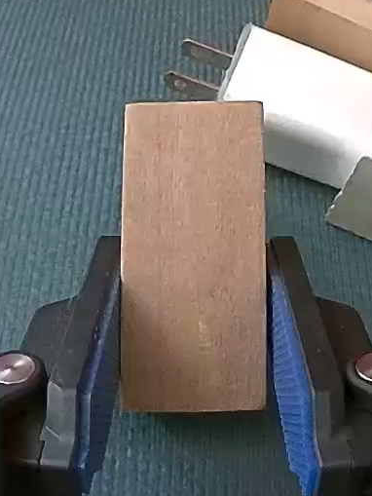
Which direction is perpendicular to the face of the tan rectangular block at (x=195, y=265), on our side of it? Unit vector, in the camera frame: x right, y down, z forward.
(-0.02, -0.02, -1.00)

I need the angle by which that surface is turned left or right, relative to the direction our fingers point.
left by 1 degree

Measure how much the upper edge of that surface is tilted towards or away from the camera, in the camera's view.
0 degrees

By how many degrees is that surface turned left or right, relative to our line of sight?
left by 1 degree

